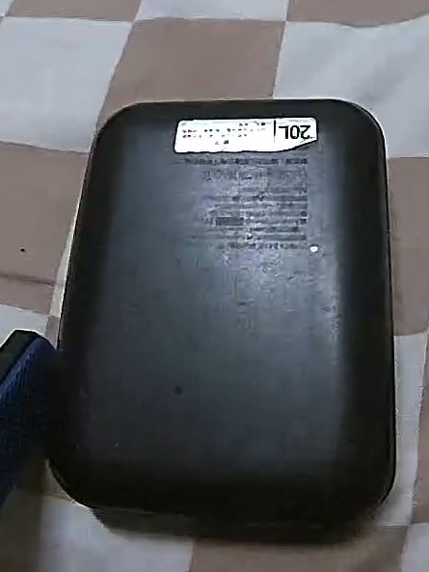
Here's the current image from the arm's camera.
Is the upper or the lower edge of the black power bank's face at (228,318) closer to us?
Lower.
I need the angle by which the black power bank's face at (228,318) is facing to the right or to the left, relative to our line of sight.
10° left.
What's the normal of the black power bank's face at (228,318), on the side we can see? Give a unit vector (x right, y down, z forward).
x=-0.18, y=-0.27, z=-0.95
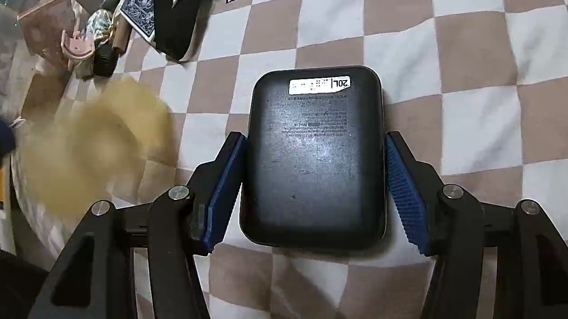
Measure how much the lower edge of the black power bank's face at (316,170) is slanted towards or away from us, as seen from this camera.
3° towards.
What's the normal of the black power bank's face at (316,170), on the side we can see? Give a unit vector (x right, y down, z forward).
x=-0.34, y=-0.09, z=-0.94
